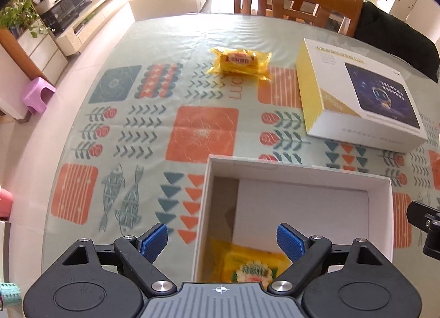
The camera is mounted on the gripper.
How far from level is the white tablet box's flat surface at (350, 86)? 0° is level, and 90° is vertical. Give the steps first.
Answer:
Normal (right, down, forward): [-0.04, -0.38, -0.92]
Up: [-0.03, -0.38, -0.92]
Result: 0 degrees
